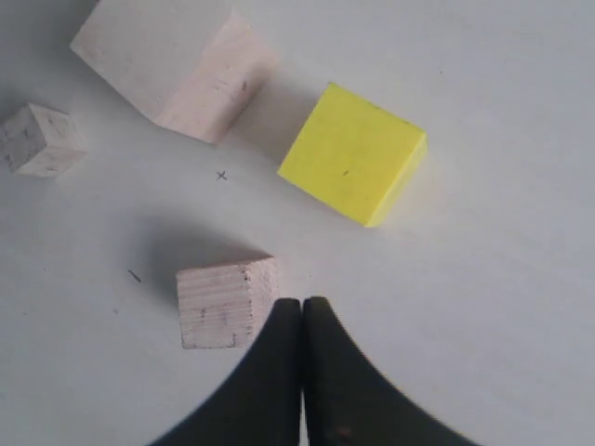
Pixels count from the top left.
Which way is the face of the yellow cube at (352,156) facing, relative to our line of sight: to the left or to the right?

to the left

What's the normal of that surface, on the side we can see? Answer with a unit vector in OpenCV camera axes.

(-0.30, -0.01, -0.95)

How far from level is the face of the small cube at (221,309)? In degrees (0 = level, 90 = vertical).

0 deg

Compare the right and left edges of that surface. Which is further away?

the left edge

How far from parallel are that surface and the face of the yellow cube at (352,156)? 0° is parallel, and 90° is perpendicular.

1 deg

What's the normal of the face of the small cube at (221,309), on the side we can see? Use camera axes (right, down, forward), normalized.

(-0.30, 0.00, -0.95)

